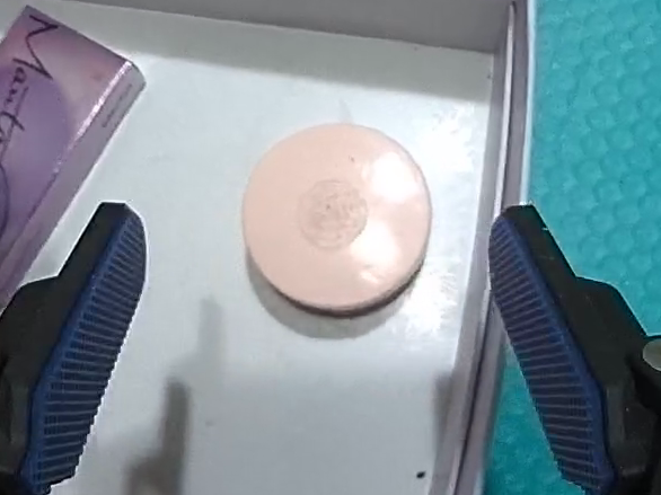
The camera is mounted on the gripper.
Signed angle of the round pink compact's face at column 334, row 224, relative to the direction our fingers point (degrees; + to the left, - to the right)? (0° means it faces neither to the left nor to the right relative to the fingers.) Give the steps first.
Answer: Normal (right, down, forward): x=-0.11, y=-0.15, z=-0.98
Fingers: x=-0.02, y=-0.54, z=0.84
Result: 10
